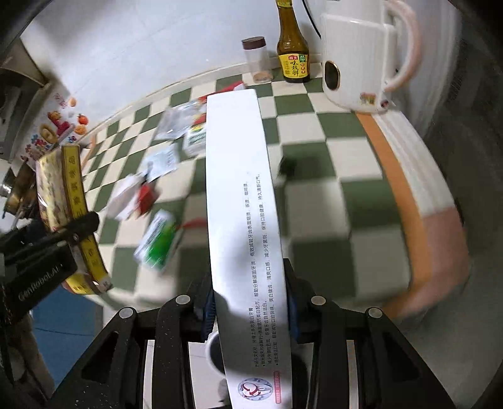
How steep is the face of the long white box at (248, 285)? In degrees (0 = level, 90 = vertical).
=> 17 deg.
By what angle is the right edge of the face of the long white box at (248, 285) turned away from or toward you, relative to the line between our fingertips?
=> 0 deg.
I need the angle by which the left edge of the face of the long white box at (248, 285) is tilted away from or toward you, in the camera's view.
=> 0 deg.
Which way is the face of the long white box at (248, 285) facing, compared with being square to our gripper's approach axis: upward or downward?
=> Up.
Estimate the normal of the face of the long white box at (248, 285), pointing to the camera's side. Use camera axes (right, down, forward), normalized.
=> x=0.01, y=-0.31, z=-0.95
